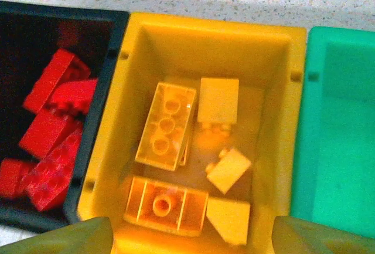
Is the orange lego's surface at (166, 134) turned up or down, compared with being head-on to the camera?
Up.

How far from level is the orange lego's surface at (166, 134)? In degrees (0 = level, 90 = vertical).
5 degrees.

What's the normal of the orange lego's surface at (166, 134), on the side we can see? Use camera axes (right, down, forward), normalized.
(-0.03, -0.28, -0.96)

